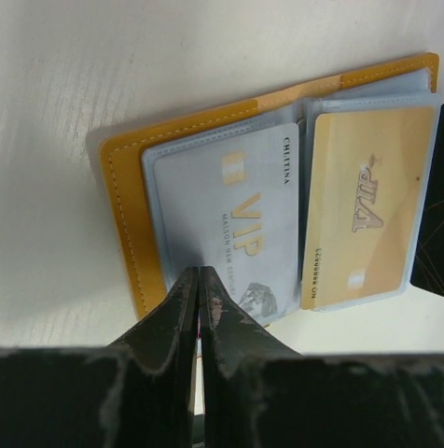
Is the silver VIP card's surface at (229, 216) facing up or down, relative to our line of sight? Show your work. Normal (right, down, forward): (0.42, 0.37, -0.83)
Result: Down.
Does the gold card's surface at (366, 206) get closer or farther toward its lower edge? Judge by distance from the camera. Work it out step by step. Normal (right, down, forward): (0.33, 0.36, -0.87)
Result: Farther.
